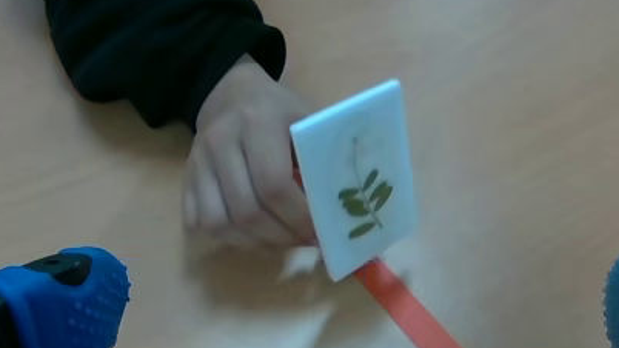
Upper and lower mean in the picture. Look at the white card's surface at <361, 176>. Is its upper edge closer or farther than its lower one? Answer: closer
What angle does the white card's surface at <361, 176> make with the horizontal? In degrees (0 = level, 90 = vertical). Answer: 70 deg
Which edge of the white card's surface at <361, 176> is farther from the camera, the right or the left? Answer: the right edge
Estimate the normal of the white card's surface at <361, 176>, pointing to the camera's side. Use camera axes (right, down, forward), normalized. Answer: [0.57, 0.31, -0.76]
